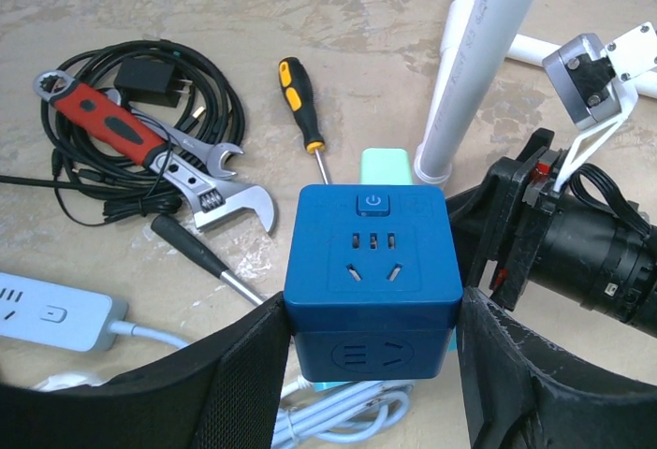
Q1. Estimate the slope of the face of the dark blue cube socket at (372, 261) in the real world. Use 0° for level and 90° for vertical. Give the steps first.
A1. Normal (right, down, forward): x=-0.06, y=-0.66, z=-0.74
Up: x=-0.08, y=-0.32, z=-0.95
Result: 23°

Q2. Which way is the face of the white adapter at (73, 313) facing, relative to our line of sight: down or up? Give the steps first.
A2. Normal (right, down, forward): x=-0.06, y=-0.33, z=-0.94
Result: up

